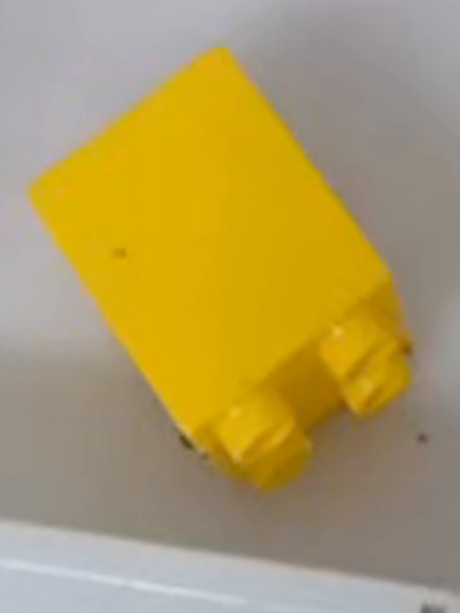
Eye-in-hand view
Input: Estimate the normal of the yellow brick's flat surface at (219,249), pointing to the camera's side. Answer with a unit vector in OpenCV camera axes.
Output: (-0.21, -0.26, -0.94)
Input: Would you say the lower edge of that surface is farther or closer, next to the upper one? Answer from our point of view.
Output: Closer.
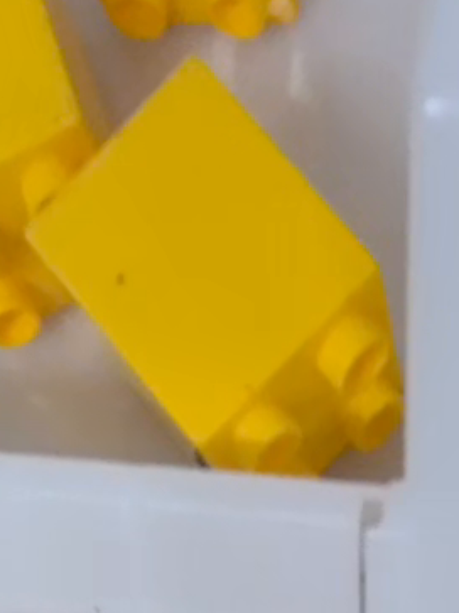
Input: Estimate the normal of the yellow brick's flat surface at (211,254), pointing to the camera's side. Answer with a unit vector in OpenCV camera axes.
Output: (-0.24, -0.46, -0.85)
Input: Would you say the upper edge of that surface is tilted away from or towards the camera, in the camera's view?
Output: Away.
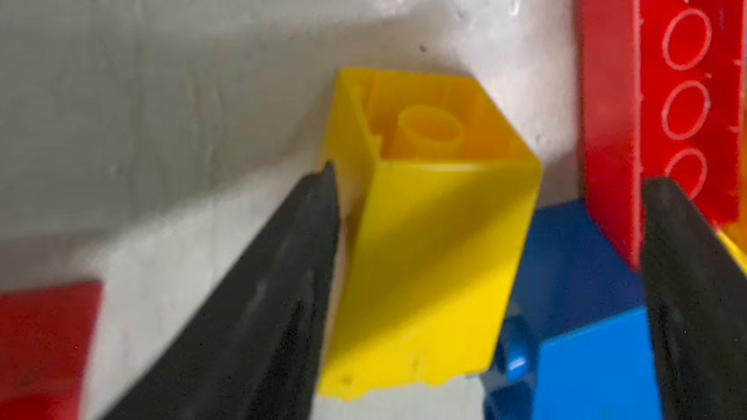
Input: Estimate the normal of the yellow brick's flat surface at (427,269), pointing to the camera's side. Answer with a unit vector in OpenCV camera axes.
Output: (0.21, 0.61, -0.77)
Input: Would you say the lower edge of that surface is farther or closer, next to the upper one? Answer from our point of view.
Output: Farther.
